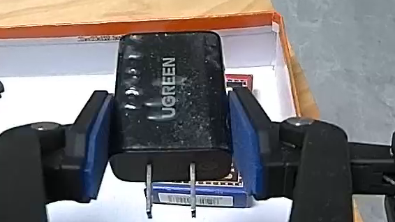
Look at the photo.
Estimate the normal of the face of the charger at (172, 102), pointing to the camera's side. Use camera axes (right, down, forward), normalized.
(-0.01, -0.61, -0.79)
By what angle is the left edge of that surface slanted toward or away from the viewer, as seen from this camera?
Away from the viewer by 3°
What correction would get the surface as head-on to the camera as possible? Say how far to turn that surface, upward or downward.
Turn it downward by 38°
